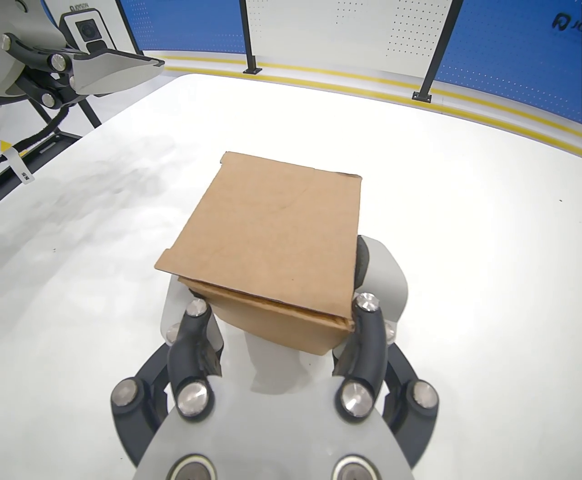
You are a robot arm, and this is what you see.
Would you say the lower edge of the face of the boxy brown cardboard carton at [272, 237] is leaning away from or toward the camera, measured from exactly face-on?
toward the camera
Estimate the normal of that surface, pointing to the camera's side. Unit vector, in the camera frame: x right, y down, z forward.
x=0.02, y=-0.52, z=-0.86
